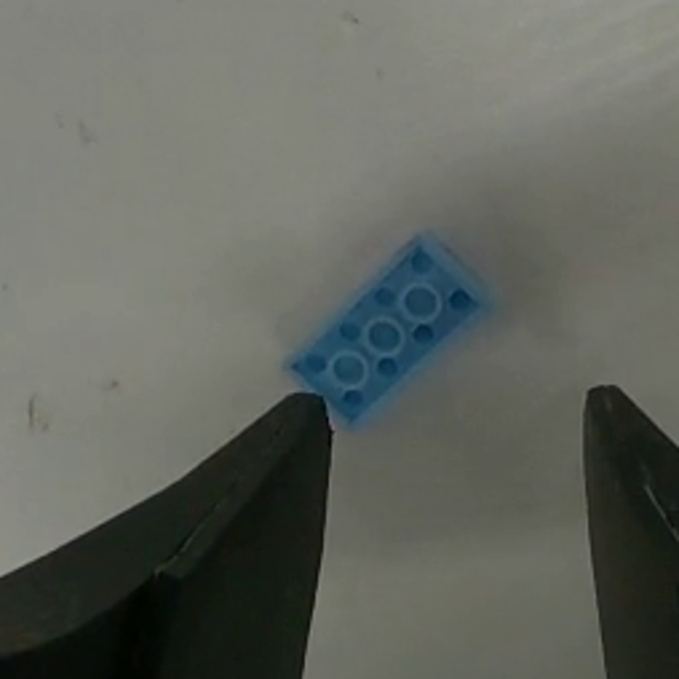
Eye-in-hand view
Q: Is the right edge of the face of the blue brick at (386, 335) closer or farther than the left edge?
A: Closer
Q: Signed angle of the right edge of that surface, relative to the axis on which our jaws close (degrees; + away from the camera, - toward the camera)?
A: -8
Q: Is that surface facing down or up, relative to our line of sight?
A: Down
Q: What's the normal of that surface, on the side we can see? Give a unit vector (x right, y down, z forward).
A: [-0.27, 0.31, -0.91]
